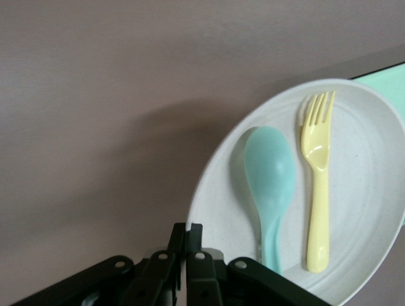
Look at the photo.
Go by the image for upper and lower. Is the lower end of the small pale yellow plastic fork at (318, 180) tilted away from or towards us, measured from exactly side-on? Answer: Away.
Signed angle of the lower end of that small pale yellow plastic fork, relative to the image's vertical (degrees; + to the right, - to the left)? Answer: 1
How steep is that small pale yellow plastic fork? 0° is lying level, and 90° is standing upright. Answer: 3 degrees.
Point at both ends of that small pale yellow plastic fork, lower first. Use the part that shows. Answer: (320, 273) and (316, 93)
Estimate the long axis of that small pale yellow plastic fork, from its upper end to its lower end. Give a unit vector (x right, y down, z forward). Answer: [0.17, 0.94, 0.29]
